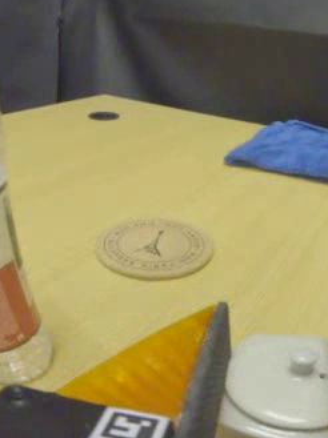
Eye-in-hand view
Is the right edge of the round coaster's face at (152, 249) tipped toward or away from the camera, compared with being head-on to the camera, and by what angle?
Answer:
Toward by 5 degrees.
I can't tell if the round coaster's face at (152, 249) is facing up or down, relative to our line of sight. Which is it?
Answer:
Up.
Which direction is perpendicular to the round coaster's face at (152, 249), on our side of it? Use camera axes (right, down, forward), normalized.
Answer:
(-0.03, -0.86, -0.51)
